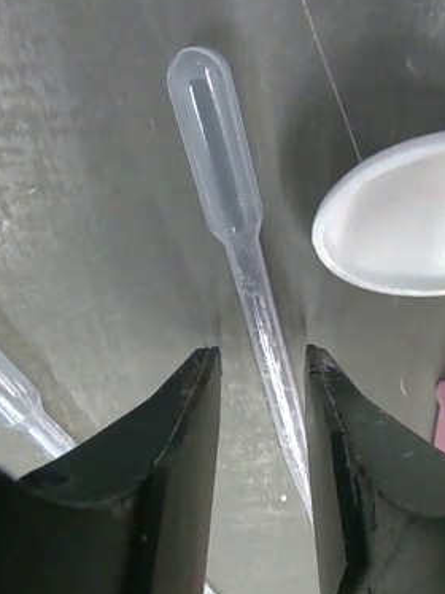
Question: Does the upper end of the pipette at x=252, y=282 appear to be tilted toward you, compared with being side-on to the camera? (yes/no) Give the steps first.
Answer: Ends: upper x=192, y=47; lower x=313, y=517
Axis, lower to upper (right, down, forward): x=-0.24, y=-0.80, z=-0.55
Result: Yes

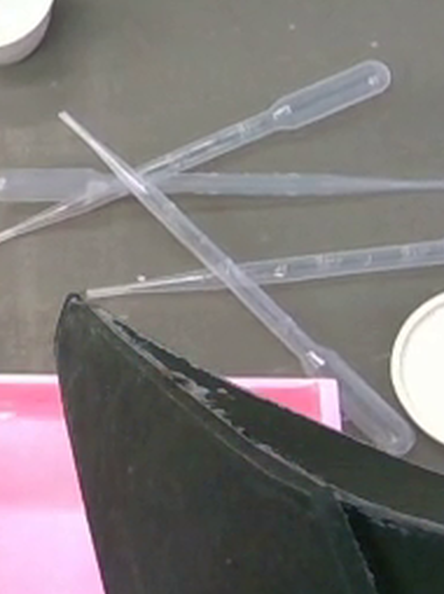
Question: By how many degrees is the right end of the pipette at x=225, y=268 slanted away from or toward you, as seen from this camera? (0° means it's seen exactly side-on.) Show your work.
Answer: Ends: right x=412, y=447; left x=63, y=114
Axis, left to right (right, down, forward): x=0.69, y=0.72, z=0.01
Result: Toward me by 1°

